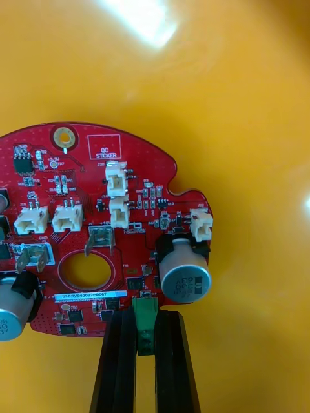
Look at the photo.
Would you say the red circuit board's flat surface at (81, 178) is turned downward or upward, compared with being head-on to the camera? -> Down
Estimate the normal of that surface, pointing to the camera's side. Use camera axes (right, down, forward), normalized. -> (0.08, 0.42, -0.90)
